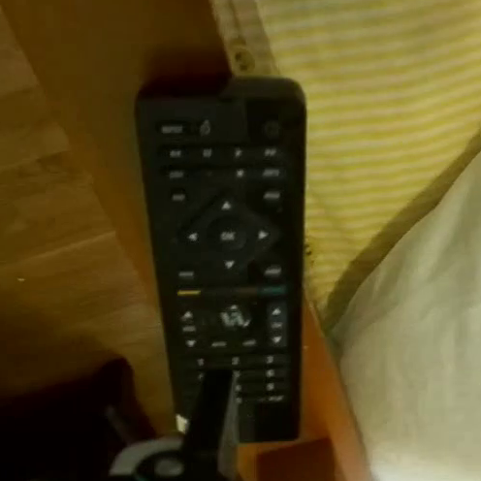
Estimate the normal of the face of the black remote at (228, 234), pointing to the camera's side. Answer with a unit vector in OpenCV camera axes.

(-0.02, 0.55, -0.84)

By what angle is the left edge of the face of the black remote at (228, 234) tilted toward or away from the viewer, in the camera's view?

2° away.

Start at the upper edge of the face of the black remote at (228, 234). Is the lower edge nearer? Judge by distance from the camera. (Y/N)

N

